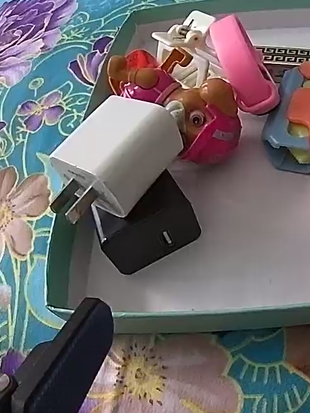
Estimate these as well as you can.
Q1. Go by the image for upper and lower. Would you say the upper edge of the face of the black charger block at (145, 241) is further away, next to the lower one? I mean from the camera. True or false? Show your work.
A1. Normal (right, down, forward): (0.30, 0.64, -0.70)
Result: False

